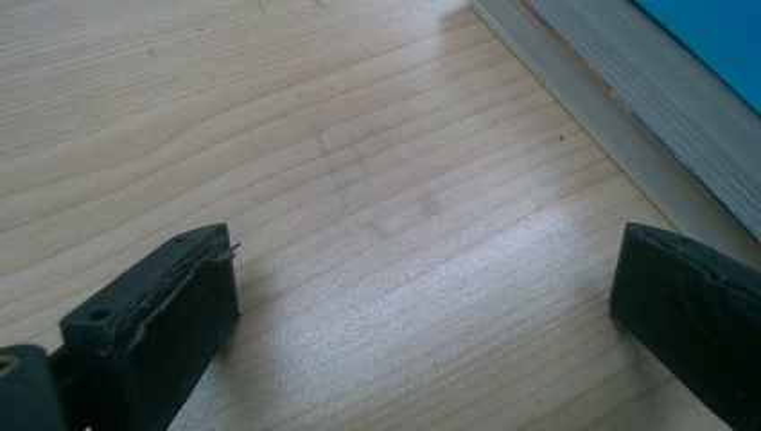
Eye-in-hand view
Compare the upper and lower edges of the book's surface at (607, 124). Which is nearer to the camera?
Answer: the upper edge
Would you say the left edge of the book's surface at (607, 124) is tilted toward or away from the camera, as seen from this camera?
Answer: away from the camera
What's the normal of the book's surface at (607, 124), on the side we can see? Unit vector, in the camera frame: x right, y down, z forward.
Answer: x=-0.89, y=0.43, z=-0.14
